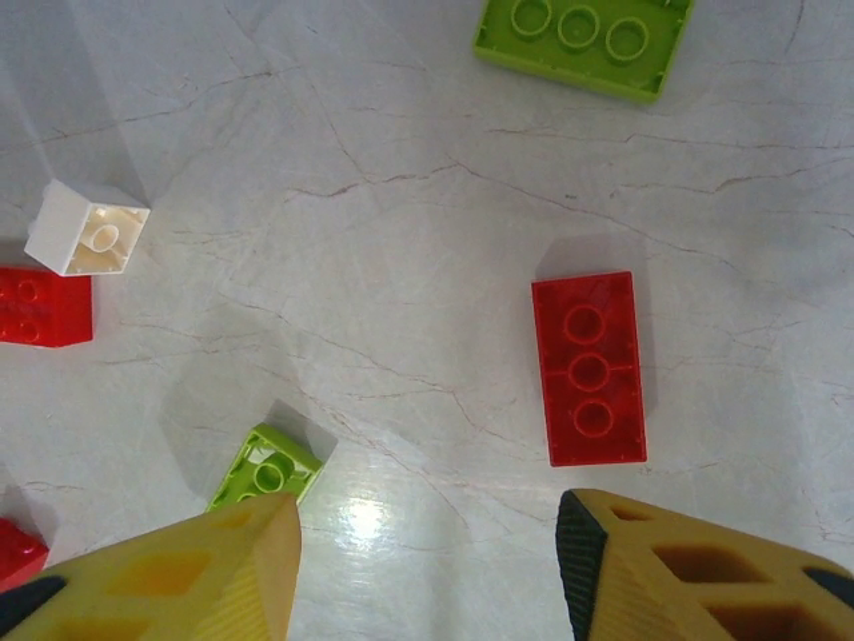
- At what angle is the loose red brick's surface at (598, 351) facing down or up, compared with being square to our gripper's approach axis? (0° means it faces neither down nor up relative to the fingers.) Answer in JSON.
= {"direction": "up", "degrees": 19}
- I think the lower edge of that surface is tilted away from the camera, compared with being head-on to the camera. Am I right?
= Yes.
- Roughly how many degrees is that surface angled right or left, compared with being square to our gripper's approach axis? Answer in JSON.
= {"direction": "left", "degrees": 10}
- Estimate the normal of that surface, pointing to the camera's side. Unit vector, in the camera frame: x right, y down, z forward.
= (-0.16, 0.13, -0.98)
